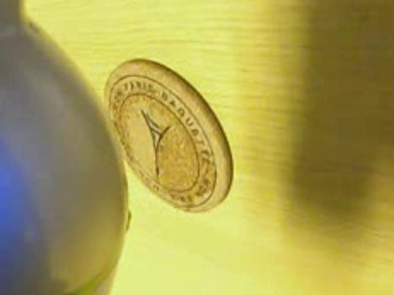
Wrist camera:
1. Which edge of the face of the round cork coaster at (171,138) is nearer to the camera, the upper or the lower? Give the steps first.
Normal (right, down, forward): (-0.63, 0.50, -0.59)
Result: The upper edge.
